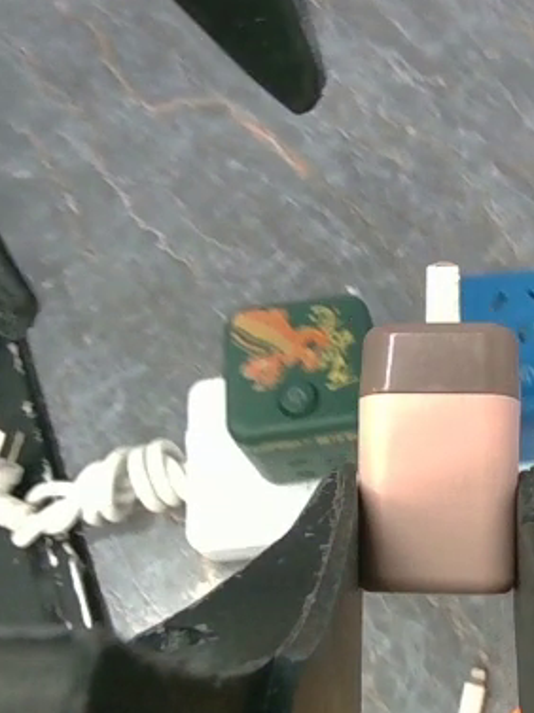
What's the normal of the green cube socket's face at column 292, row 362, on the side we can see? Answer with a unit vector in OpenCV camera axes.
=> x=-0.24, y=-0.44, z=-0.87
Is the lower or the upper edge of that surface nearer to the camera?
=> Lower
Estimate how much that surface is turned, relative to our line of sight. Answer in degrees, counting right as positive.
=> -14
